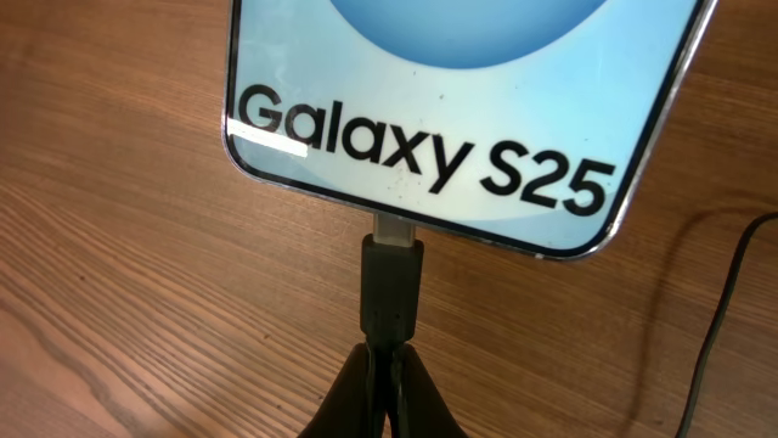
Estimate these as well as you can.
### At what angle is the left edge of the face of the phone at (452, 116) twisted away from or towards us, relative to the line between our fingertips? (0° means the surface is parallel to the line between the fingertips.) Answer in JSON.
{"direction": "away", "degrees": 12}

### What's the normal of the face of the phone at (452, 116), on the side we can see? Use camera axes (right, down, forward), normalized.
[-0.21, 0.22, -0.95]

